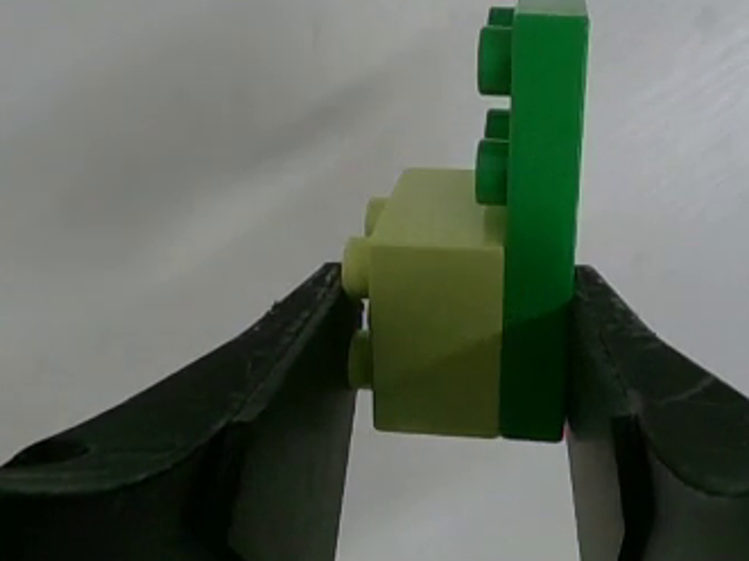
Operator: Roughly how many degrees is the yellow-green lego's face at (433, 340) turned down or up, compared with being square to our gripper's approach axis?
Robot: 35 degrees up
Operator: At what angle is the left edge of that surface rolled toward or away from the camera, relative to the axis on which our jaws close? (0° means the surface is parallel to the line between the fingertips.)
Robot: 2 degrees away from the camera
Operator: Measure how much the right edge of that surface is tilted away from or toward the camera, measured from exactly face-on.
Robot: 7 degrees toward the camera
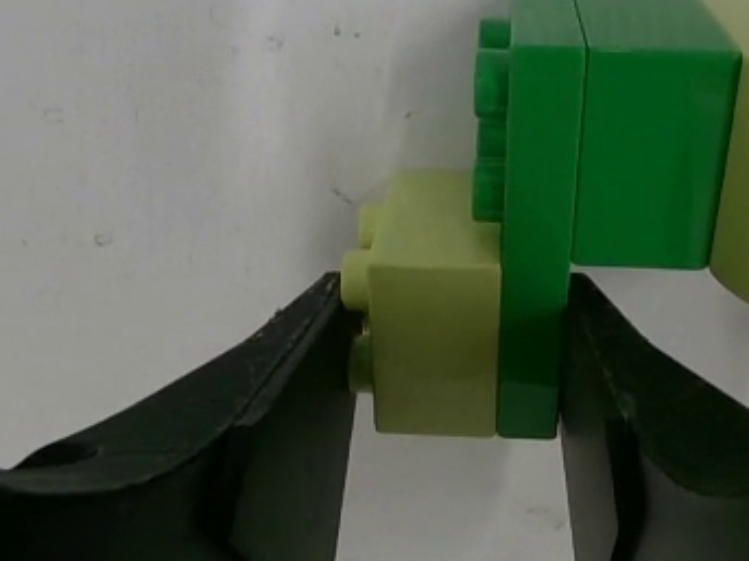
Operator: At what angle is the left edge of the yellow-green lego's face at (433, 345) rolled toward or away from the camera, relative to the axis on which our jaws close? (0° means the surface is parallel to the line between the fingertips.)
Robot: 1 degree away from the camera
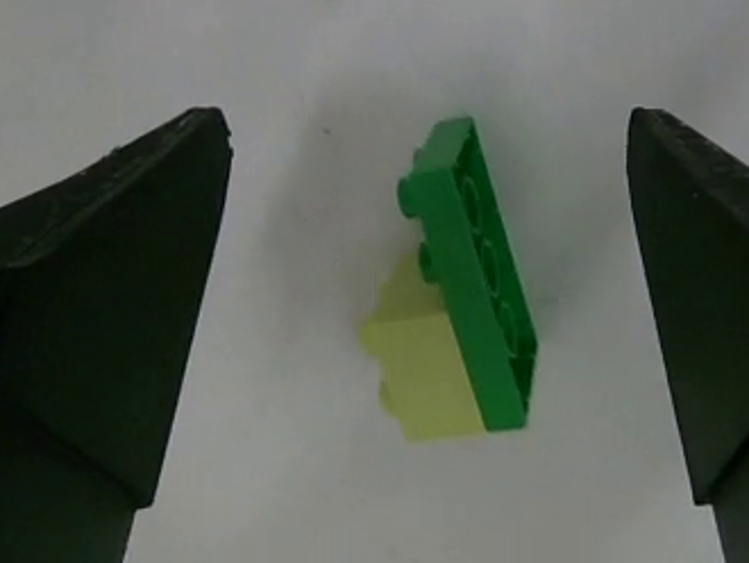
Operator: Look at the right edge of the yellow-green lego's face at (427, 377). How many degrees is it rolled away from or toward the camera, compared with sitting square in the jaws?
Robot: 12 degrees toward the camera
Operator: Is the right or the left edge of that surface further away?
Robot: The left edge
